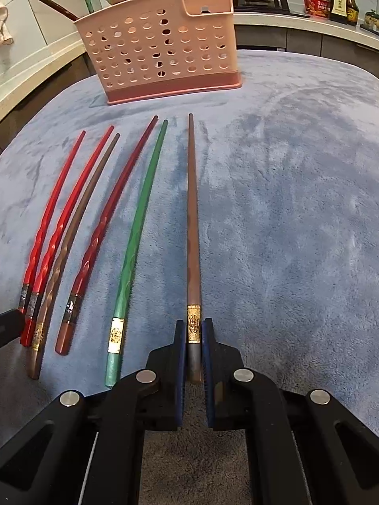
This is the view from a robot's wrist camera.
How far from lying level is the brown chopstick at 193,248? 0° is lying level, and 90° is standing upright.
2 degrees
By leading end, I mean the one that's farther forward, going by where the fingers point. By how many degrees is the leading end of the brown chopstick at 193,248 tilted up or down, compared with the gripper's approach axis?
up by 47 degrees
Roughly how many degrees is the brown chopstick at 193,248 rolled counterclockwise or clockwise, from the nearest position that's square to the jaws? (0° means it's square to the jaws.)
counterclockwise by 1 degree
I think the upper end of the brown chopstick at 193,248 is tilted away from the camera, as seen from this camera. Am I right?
yes
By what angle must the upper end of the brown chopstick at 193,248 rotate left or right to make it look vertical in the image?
turn it right by 1 degree
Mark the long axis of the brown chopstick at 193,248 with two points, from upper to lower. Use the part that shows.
191,113 and 195,383
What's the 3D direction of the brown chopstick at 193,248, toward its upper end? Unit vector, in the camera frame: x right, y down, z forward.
x=-0.01, y=-0.85, z=0.52
